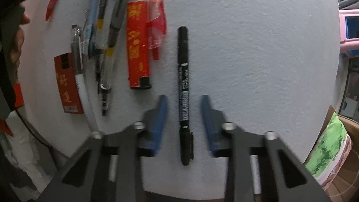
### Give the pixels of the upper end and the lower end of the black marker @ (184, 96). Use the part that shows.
(182, 26) and (186, 165)

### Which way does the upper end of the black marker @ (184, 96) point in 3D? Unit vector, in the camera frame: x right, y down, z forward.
[-0.04, -0.95, -0.32]

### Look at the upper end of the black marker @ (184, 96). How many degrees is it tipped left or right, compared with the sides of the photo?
2 degrees left

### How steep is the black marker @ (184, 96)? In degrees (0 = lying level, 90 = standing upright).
2 degrees

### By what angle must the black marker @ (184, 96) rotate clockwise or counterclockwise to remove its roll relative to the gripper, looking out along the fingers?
Turn it 2 degrees clockwise

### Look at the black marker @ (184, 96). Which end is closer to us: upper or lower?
Upper

